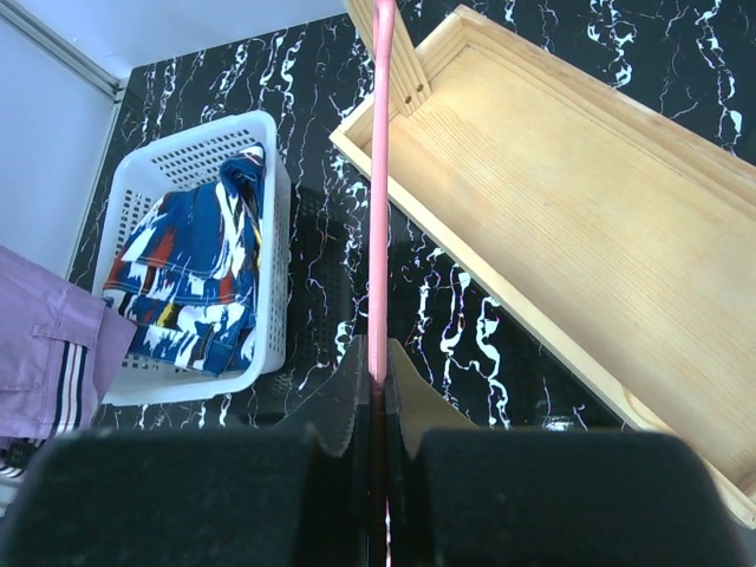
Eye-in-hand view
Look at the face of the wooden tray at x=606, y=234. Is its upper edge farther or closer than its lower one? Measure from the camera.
farther

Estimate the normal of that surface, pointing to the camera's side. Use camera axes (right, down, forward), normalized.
(-0.37, -0.30, -0.88)

